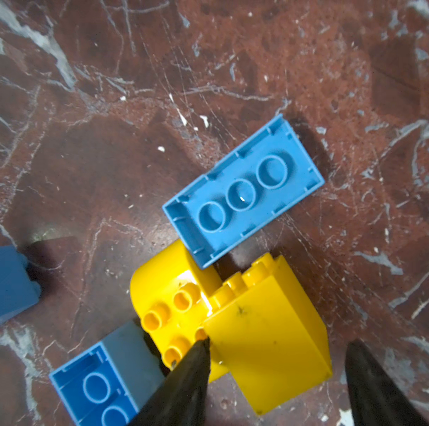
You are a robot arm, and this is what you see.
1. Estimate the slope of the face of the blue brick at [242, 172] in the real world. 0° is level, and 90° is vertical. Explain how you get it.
Normal (right, down, forward): [-0.40, 0.05, -0.91]
Up: [-0.37, 0.06, -0.93]
Result: 2 degrees
